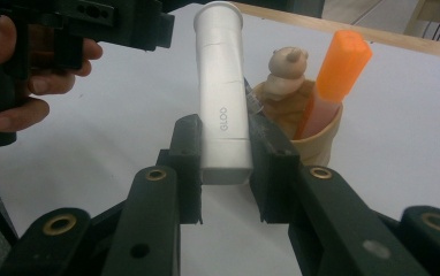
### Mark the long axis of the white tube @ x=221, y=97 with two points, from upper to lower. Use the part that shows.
x=217, y=1 and x=226, y=184

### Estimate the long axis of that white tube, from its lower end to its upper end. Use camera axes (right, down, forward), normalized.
x=-0.04, y=-0.87, z=0.49

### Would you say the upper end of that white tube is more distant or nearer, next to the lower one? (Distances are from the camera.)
More distant

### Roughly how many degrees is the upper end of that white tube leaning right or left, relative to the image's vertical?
Left by 3 deg

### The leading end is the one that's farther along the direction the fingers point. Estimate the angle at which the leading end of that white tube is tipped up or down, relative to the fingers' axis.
Up by 43 deg

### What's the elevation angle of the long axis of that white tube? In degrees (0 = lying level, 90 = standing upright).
16 deg

